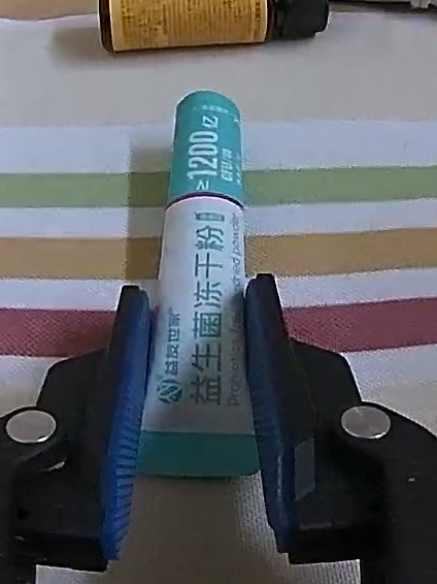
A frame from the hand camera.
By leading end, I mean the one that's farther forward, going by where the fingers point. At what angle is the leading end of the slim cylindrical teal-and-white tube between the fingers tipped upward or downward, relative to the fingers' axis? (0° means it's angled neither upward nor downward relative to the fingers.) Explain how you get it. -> Ends: upper 208,91; lower 192,478
Axis, lower to upper (right, down, forward): [0.02, -0.82, 0.57]
Fingers: [-0.04, -0.48, 0.88]
Result: Up by 27 deg
